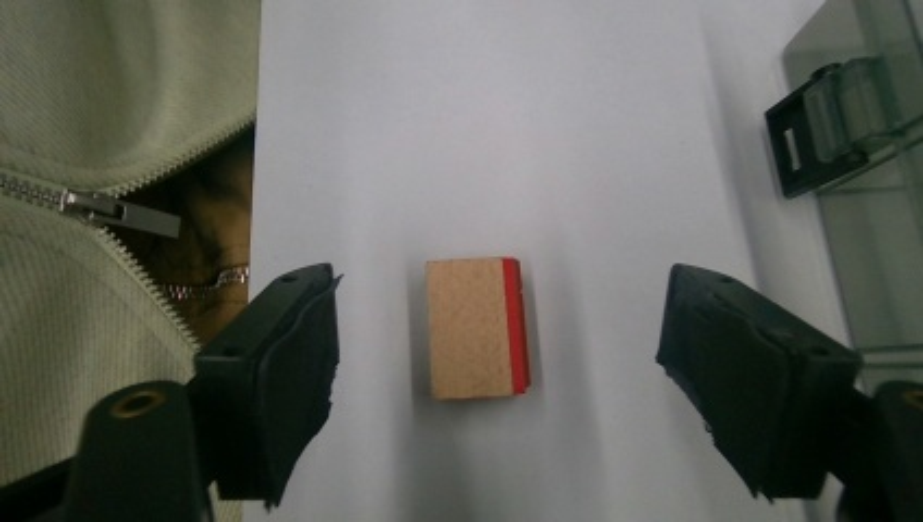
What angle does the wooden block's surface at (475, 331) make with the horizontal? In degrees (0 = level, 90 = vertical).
1 deg
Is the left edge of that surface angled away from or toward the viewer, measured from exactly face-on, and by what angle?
0 deg
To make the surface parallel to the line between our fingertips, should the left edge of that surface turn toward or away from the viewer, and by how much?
turn it toward the viewer by 2 deg
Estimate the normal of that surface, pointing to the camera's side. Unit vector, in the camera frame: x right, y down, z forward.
[-0.03, -0.18, -0.98]
